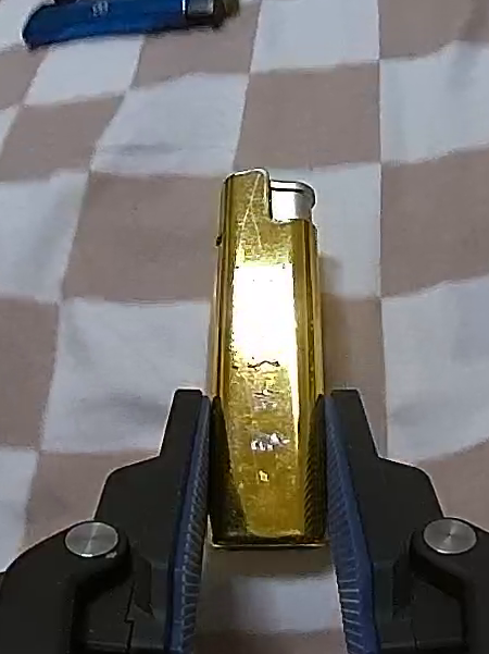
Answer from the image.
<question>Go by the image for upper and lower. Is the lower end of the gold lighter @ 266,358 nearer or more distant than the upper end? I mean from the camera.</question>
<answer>Nearer</answer>
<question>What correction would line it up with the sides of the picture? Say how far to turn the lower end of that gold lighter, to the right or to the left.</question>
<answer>0 degrees</answer>
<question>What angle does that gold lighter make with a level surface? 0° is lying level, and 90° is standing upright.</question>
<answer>4 degrees</answer>
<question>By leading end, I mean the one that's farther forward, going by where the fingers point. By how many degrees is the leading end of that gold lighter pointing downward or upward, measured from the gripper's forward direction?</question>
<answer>44 degrees upward</answer>
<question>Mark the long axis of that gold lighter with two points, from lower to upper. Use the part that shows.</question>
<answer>267,547 and 266,169</answer>
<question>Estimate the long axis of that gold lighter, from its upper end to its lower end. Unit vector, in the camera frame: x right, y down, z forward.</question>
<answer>(-0.01, 0.92, -0.40)</answer>
